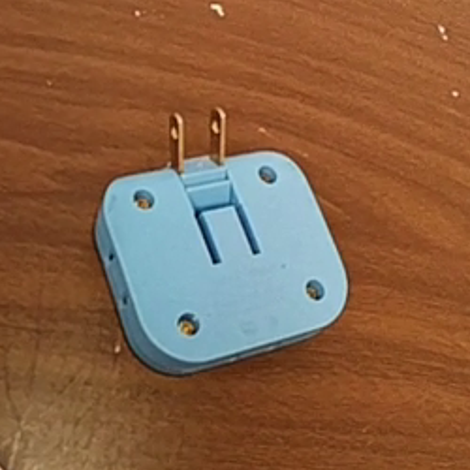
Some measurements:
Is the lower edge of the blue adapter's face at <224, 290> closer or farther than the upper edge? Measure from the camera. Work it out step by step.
Normal (right, down, forward): x=0.35, y=-0.41, z=-0.84
Result: Closer
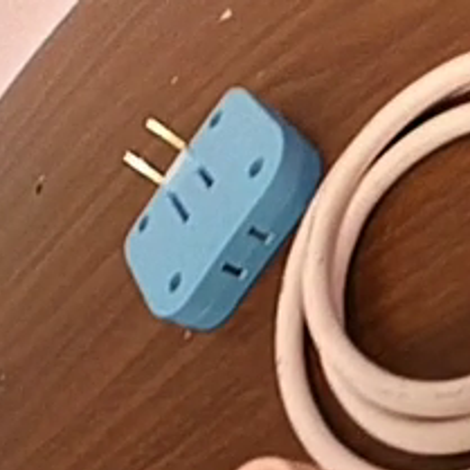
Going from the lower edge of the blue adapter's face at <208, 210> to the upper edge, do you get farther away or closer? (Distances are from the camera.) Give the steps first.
Normal (right, down, forward): x=-0.75, y=-0.35, z=-0.56
Result: Farther away
